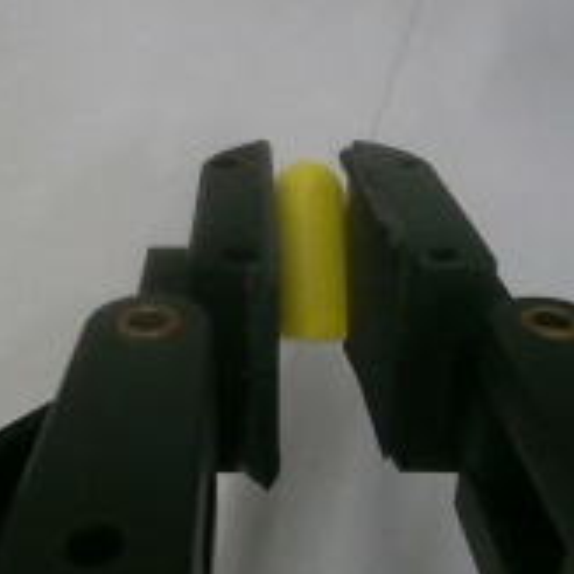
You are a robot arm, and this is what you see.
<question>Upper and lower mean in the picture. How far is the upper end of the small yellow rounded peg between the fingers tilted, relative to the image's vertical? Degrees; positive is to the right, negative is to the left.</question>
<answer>-1</answer>
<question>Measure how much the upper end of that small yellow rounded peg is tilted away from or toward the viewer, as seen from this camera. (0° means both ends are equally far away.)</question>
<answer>11° away</answer>
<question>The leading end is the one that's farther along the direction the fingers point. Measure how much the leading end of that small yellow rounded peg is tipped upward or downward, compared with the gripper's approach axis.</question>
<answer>63° up</answer>
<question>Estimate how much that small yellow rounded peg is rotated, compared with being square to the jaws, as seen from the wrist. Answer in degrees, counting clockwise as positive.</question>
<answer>0</answer>
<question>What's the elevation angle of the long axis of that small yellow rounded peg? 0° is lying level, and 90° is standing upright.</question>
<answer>9°</answer>
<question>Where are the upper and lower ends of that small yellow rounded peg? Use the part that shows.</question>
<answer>(311, 162) and (314, 342)</answer>
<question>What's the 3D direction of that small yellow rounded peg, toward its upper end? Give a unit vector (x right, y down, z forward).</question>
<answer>x=-0.01, y=-0.99, z=0.15</answer>
